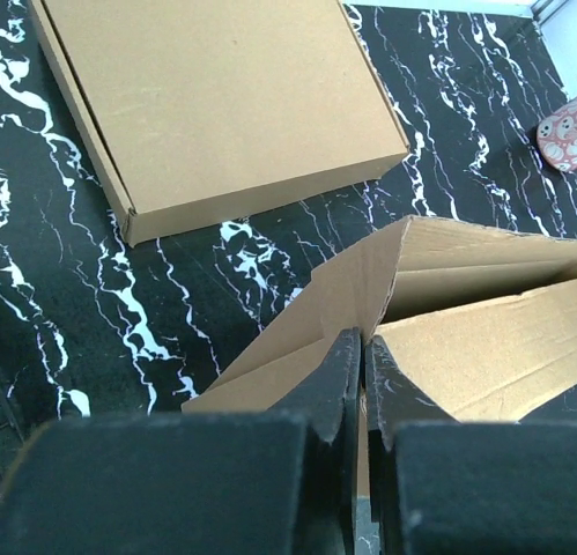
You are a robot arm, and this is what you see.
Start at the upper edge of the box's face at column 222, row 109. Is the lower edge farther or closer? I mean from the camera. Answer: closer
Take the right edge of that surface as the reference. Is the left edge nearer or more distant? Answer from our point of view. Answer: nearer
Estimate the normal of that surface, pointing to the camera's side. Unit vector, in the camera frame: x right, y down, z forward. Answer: x=0.33, y=-0.26, z=-0.91
